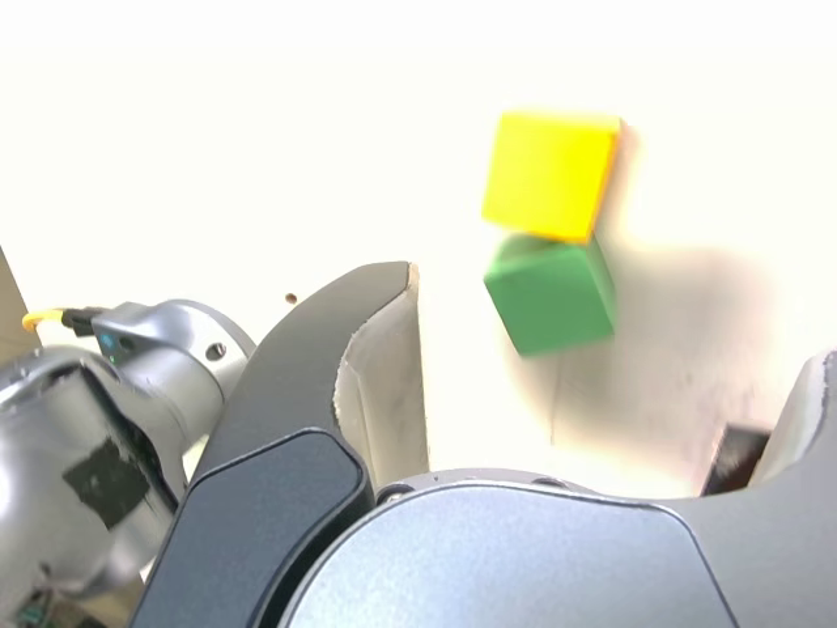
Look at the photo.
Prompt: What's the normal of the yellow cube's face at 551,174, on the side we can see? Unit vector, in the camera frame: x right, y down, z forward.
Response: x=-0.38, y=0.34, z=-0.86

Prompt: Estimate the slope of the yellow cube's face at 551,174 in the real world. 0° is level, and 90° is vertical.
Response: 8 degrees

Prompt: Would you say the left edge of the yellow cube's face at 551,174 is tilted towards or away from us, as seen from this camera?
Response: Away

